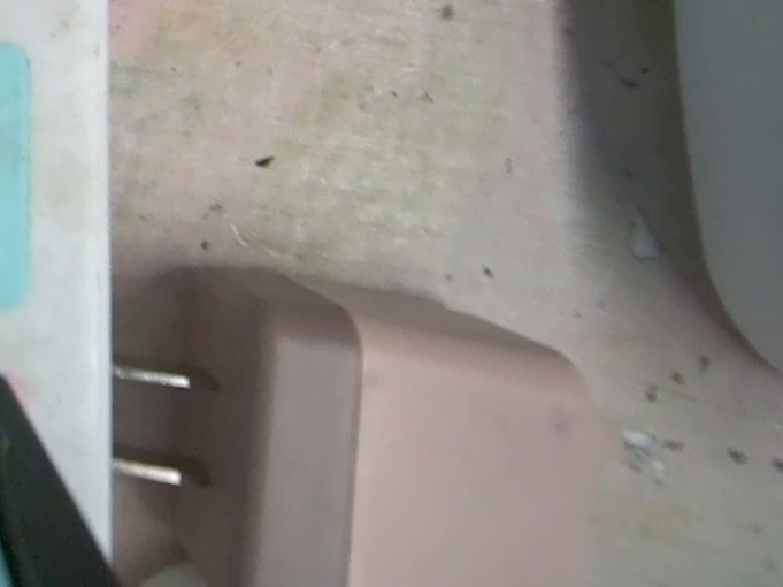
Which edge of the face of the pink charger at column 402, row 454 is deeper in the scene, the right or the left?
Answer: The right edge.
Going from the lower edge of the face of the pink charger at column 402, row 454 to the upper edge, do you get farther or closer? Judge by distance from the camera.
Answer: Closer.
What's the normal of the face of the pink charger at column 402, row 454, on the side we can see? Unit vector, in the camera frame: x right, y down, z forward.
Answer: [0.52, 0.20, -0.83]
